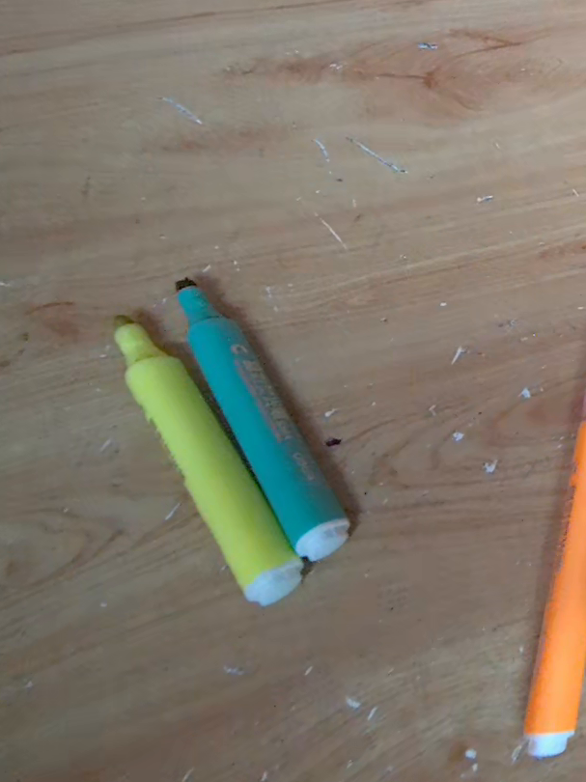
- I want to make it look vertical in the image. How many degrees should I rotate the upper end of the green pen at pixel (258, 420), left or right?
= turn it right by 28 deg
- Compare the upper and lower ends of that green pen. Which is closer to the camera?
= lower
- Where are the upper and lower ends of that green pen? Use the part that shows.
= (182, 279) and (330, 554)
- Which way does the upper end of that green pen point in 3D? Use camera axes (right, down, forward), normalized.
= [-0.38, -0.75, 0.54]
